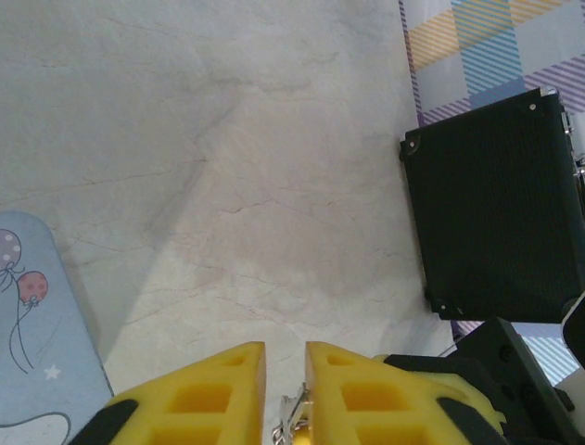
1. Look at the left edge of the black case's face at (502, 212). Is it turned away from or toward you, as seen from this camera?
Away from me.
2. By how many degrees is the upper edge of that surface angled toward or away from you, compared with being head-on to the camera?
5 degrees toward me.
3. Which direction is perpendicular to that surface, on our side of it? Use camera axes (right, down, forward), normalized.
x=-0.70, y=0.10, z=-0.71
